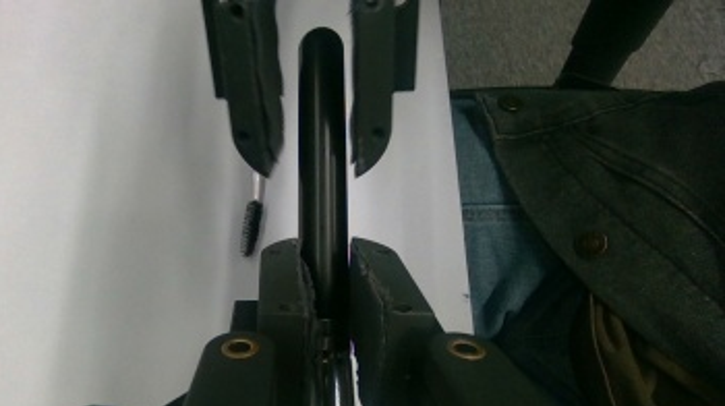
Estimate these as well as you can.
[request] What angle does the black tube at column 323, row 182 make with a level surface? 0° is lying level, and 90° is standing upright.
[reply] 4 degrees.
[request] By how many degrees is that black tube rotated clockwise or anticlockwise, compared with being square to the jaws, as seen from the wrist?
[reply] 2 degrees anticlockwise.
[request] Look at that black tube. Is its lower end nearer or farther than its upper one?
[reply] Nearer.
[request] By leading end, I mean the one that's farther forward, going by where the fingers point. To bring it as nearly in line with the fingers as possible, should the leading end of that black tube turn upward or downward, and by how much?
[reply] Turn it 61 degrees down.
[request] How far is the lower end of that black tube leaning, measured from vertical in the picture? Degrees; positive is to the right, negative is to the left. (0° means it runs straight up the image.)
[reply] 3
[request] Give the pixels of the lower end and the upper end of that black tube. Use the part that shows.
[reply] column 329, row 322 and column 316, row 29
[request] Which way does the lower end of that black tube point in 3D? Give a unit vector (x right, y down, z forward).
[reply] [0.06, 0.96, -0.28]
